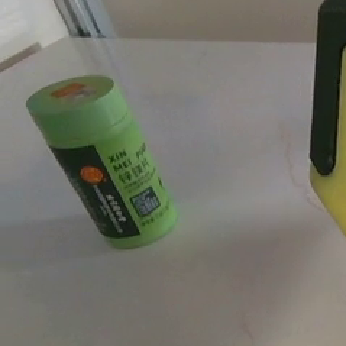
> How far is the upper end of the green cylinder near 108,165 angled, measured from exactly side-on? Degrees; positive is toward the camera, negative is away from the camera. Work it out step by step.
Ends: upper 64,80; lower 148,243
Axis, lower to upper (right, down, forward): (-0.31, -0.82, -0.47)
Result: 26
